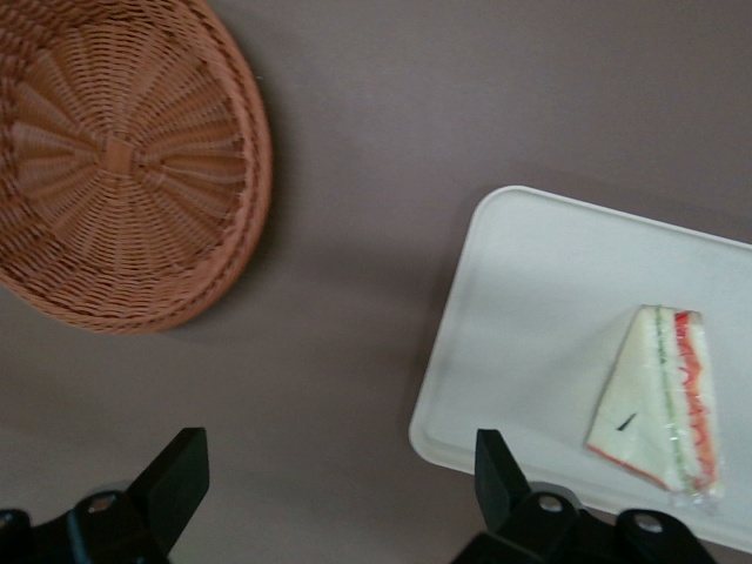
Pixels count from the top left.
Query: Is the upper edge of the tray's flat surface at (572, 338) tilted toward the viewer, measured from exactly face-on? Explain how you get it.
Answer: Normal (right, down, forward): (-0.13, 0.23, -0.96)
Result: Yes
